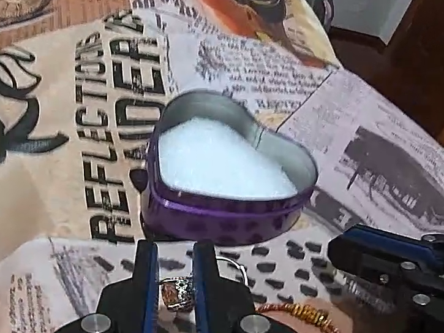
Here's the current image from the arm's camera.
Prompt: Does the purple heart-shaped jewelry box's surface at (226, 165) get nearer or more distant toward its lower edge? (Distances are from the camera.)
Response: Nearer

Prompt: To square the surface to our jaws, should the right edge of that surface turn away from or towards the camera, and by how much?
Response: Turn it 14 degrees towards the camera

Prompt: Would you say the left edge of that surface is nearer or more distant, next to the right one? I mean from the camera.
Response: Nearer

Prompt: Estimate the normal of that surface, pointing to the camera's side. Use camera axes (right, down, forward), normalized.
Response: (0.33, -0.72, -0.61)

